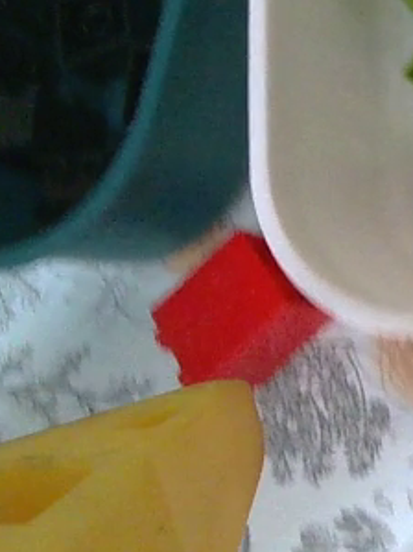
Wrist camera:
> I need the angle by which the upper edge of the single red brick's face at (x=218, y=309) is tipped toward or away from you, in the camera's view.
away from me by 6 degrees
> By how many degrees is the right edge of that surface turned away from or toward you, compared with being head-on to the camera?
toward me by 37 degrees
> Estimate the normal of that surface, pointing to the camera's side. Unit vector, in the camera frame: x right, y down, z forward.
(-0.62, -0.12, -0.78)
